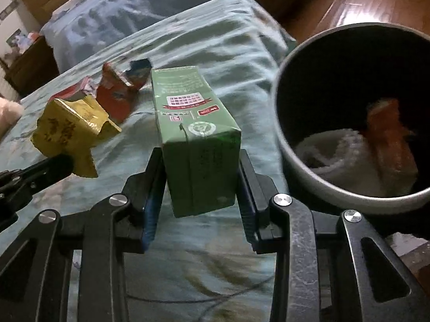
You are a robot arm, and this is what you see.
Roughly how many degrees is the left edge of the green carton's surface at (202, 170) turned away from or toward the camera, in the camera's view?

10° toward the camera

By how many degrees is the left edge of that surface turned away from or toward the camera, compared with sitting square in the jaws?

7° toward the camera

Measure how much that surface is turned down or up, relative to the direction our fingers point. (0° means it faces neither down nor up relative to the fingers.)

6° down

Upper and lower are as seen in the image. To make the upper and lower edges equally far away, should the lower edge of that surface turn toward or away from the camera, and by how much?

turn it 39° toward the camera

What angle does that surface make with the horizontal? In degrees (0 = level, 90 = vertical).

74°

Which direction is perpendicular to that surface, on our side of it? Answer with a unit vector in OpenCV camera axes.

(0.18, 0.59, -0.78)

